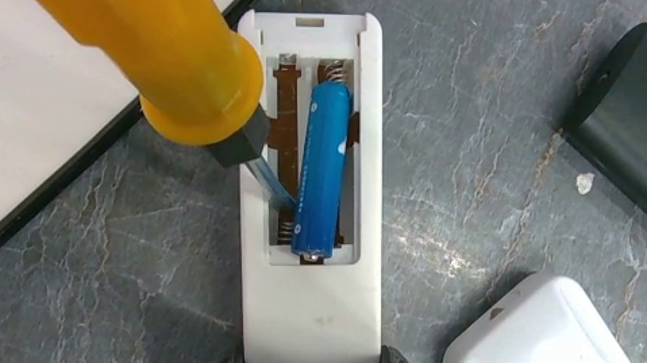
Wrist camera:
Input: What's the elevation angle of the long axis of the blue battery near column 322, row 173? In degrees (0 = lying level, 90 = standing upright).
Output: 3 degrees
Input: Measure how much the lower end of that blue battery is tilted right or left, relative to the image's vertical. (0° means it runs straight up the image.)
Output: 8 degrees left
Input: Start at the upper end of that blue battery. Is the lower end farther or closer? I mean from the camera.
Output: Closer
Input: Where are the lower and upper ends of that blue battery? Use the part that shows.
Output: column 310, row 258 and column 335, row 82
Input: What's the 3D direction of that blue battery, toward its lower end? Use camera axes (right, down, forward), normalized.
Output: [-0.14, 0.98, -0.17]
